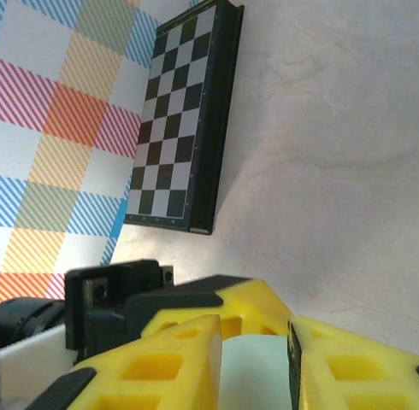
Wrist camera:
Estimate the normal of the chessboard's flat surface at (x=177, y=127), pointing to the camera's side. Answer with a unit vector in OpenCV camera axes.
x=-0.74, y=-0.16, z=-0.66
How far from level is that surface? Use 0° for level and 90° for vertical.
0°
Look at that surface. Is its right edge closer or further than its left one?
closer
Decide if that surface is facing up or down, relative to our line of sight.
up
